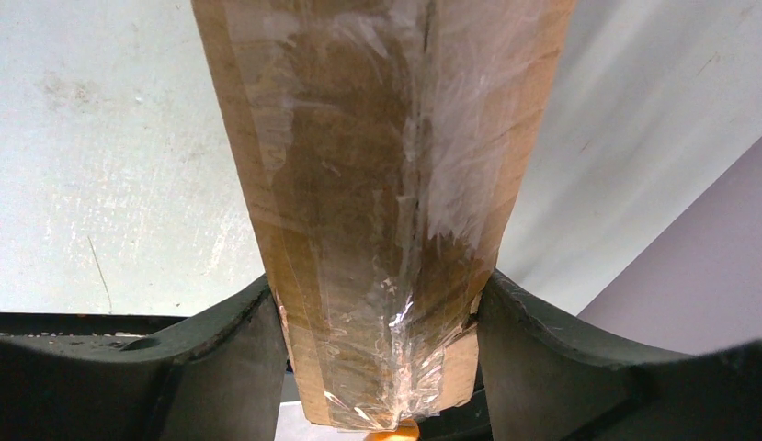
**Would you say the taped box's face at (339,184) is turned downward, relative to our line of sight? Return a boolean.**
true

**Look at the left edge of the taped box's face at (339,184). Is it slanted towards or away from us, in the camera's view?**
away

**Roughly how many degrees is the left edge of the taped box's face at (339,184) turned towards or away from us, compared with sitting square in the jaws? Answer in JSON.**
{"direction": "away", "degrees": 8}

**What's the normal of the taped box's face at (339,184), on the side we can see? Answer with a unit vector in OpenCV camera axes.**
x=-0.16, y=0.61, z=-0.77

